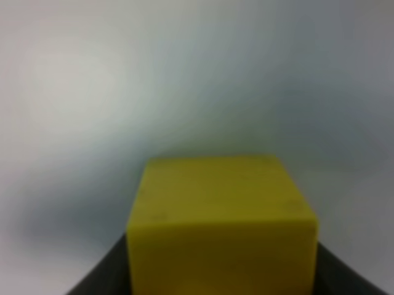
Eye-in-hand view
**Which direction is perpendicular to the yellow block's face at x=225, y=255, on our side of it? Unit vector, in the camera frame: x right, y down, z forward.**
[0.07, 0.25, -0.97]

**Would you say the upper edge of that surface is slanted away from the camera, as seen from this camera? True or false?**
false

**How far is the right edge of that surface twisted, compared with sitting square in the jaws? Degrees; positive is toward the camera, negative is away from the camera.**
-2

